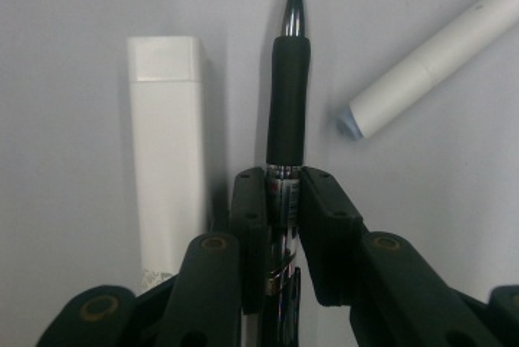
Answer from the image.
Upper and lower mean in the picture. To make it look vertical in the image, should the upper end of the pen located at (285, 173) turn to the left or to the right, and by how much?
turn it left by 2°
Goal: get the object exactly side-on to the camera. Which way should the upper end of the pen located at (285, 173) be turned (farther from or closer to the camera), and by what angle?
turn it farther from the camera by 6°
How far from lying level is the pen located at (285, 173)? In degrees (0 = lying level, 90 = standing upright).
4°
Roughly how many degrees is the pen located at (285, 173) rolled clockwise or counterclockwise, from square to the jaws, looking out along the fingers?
CW by 1°
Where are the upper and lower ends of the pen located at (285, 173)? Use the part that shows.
(291, 0) and (279, 346)
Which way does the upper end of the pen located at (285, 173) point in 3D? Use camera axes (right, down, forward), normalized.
(0.03, -1.00, -0.08)
